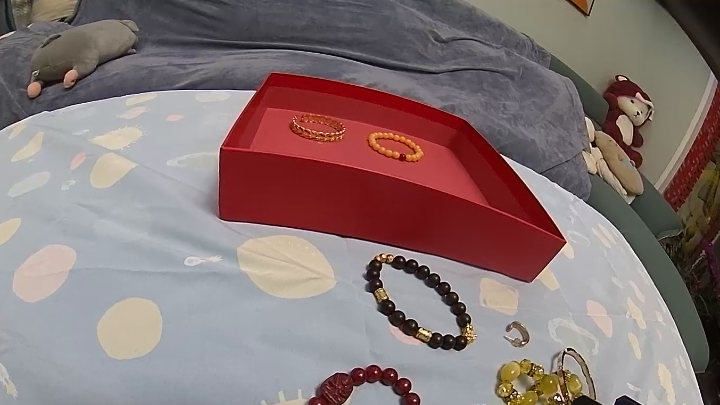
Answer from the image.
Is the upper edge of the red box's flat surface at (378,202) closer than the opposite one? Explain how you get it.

Normal (right, down, forward): [0.08, 0.56, -0.82]
Result: Yes.

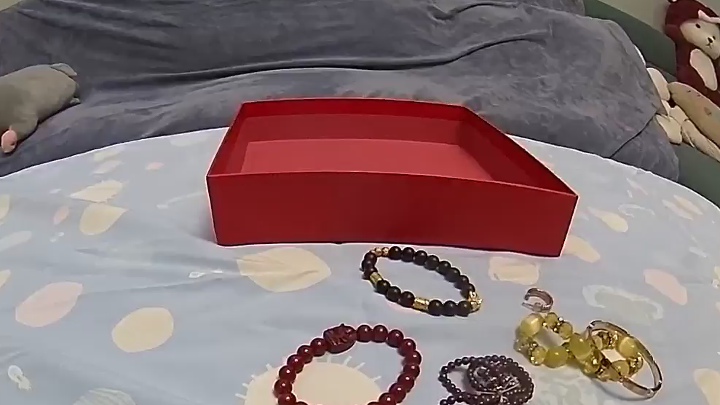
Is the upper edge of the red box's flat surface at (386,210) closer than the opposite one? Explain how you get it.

Normal (right, down, forward): [0.10, 0.42, -0.90]
Result: Yes.

